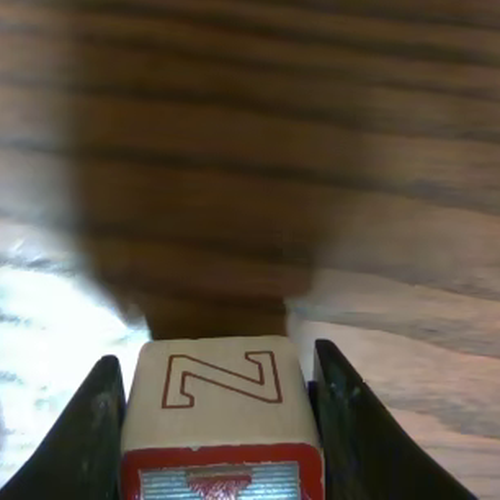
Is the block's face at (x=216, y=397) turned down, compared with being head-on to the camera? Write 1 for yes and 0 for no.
0

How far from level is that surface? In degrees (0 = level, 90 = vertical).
83°

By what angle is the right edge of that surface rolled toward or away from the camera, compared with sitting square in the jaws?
2° toward the camera

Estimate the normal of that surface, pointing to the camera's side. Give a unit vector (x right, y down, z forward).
[0.01, -0.88, -0.47]

